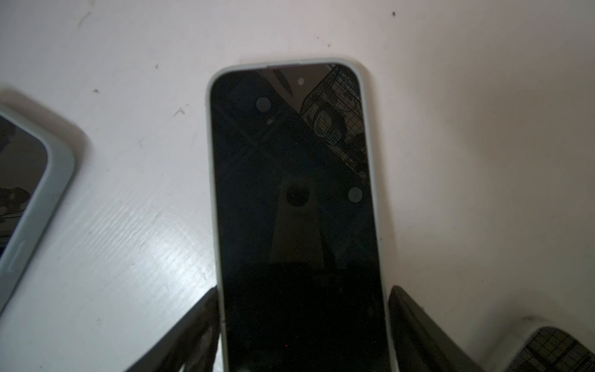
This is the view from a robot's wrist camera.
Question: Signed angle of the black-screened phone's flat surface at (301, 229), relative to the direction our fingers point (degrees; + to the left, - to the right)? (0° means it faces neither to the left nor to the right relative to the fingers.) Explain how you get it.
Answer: Normal (right, down, forward): x=-0.03, y=-0.08, z=-1.00
Fingers: x=0.02, y=-0.47, z=0.88
Result: 0

